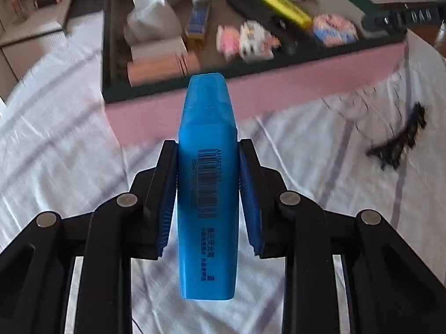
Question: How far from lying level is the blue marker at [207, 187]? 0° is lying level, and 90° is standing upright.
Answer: 27 degrees.

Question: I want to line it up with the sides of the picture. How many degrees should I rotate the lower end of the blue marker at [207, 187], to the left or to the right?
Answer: 0 degrees.

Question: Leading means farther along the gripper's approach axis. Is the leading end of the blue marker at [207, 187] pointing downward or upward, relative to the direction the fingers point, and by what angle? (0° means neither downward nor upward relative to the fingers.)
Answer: 55 degrees up.

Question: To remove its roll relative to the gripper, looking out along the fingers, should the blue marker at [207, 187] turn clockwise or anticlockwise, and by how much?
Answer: 0 degrees.

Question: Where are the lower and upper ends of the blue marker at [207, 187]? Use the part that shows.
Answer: [206, 299] and [208, 73]

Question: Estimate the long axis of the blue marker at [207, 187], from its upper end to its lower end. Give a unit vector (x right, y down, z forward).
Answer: x=0.00, y=1.00, z=-0.01

